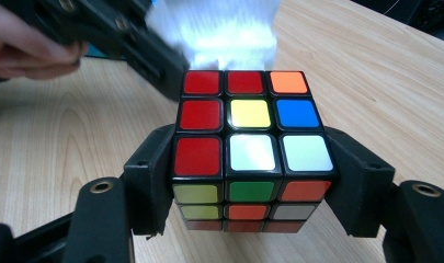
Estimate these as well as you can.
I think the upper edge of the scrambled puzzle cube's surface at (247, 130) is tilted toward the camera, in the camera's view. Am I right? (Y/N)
N
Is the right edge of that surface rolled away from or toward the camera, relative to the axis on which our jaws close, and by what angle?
1° toward
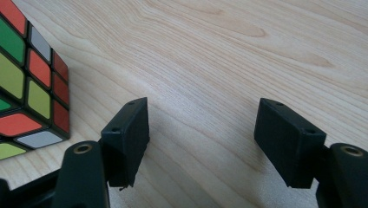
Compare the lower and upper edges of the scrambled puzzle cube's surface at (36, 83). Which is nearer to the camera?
Lower
